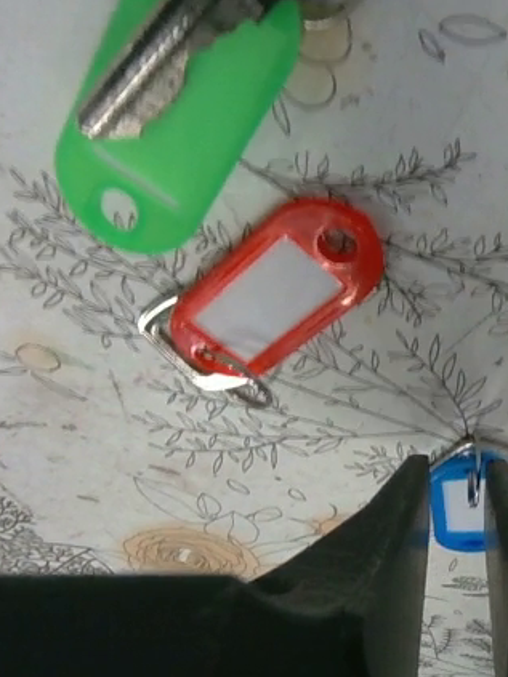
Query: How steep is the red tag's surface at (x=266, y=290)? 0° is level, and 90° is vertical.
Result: 3°
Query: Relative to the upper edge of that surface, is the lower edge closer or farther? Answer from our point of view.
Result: farther
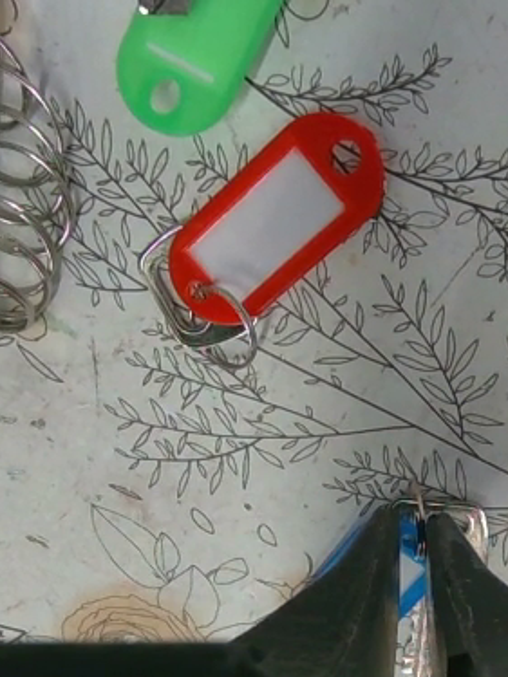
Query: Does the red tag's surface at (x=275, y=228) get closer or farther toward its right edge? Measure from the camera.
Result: closer
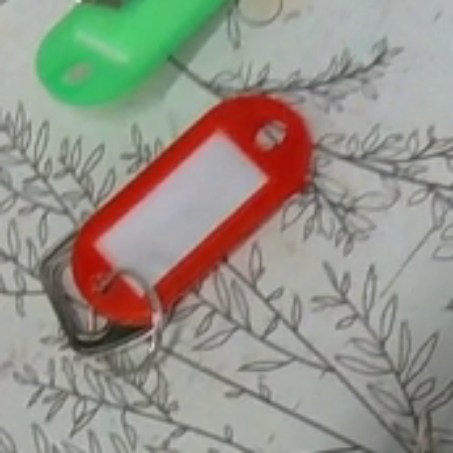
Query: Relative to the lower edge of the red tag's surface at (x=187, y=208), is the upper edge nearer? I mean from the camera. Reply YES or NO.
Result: NO
